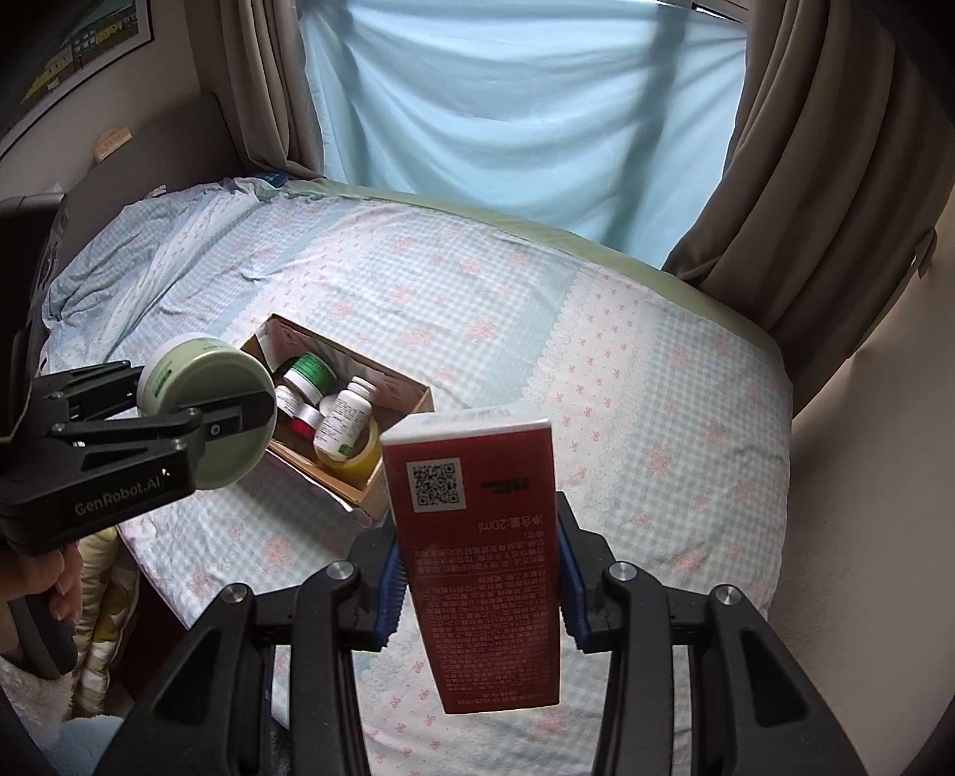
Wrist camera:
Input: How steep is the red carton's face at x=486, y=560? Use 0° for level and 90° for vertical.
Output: 35 deg.
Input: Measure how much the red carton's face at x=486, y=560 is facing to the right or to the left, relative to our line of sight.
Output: 3 deg to the right.
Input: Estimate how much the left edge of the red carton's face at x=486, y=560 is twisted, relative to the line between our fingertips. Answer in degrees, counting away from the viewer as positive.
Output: -2
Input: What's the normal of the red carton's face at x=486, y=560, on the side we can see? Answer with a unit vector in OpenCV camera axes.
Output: (0.03, 0.06, -1.00)
